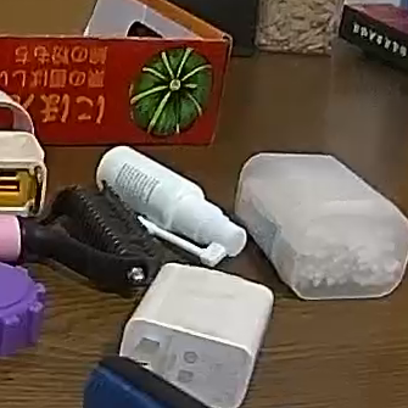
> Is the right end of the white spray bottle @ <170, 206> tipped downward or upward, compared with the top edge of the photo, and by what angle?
downward by 37 deg
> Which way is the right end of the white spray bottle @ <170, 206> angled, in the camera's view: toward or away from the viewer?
toward the viewer
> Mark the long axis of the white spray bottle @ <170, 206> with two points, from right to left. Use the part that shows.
<236, 257> and <103, 156>
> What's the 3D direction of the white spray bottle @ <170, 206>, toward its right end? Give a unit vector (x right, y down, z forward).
(0.70, 0.49, -0.52)
